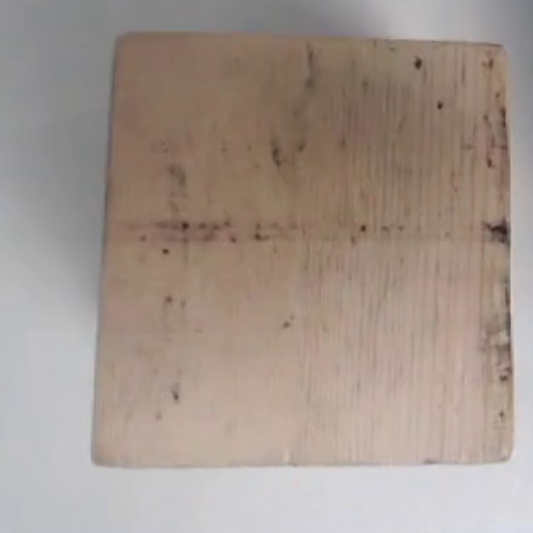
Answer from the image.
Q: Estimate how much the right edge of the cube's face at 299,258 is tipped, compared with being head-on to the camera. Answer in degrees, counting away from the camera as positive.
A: 3
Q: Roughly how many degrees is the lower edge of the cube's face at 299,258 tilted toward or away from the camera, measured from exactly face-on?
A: 1 deg away
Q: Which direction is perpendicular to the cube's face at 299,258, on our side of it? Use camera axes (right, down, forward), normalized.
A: x=0.01, y=0.02, z=-1.00
